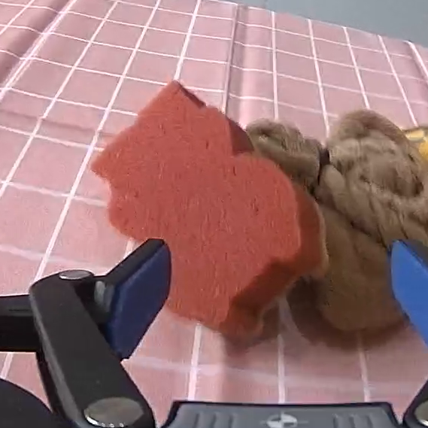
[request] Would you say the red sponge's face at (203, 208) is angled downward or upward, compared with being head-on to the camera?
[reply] up
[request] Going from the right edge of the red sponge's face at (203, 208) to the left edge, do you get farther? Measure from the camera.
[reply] yes
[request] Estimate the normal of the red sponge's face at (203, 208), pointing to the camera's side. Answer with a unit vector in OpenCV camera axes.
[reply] (-0.58, -0.28, -0.76)
